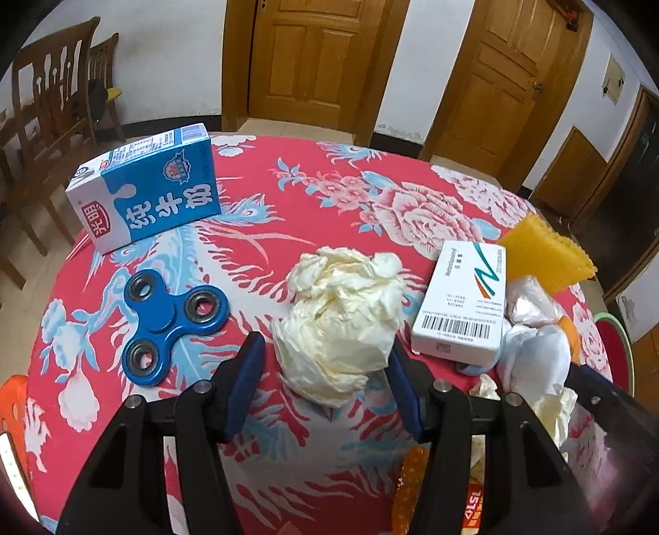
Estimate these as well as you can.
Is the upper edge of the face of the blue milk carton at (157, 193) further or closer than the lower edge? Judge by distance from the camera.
closer

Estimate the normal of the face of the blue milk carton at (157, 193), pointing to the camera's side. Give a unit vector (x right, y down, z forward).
[0.49, 0.73, -0.48]

